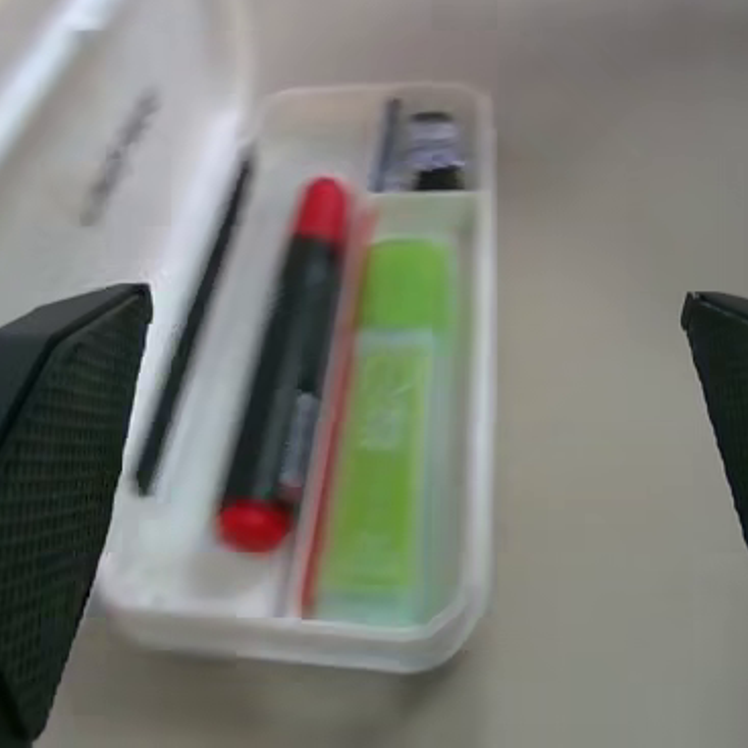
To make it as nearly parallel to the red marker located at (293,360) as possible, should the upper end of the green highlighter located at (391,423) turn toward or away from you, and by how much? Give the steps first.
Ends: upper (414,238); lower (367,623)
Axis, lower to upper (right, down, forward): x=0.12, y=-0.84, z=0.52
Other ends: upper (332,178); lower (252,552)
Other axis, lower to upper: x=0.10, y=-0.81, z=0.58
Result: turn it 4 deg away from me
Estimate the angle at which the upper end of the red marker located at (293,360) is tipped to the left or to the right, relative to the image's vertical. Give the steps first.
Ends: upper (332,178); lower (252,552)
Result: 12 deg to the right
